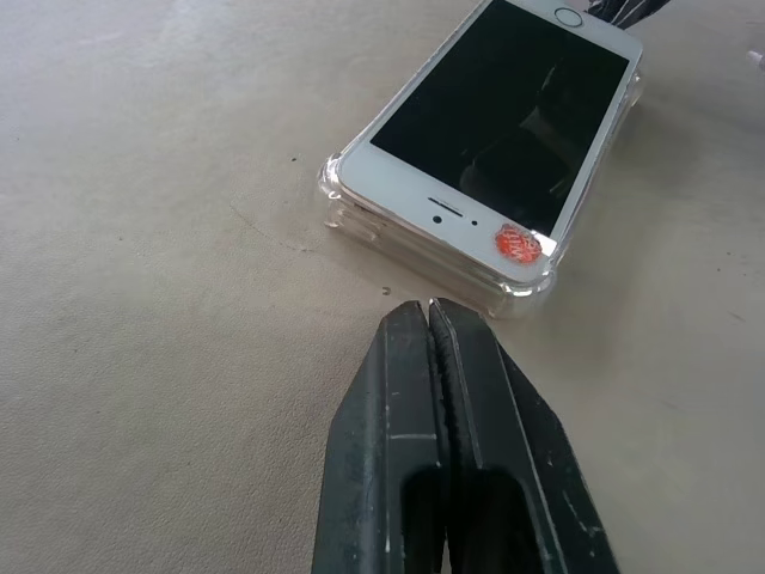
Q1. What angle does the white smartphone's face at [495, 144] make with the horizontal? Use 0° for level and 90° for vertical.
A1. 6 degrees

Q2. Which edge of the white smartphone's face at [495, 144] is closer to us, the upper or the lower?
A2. Lower

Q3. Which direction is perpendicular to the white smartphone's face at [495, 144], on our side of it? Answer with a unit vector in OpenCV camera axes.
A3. x=0.14, y=-0.45, z=-0.88

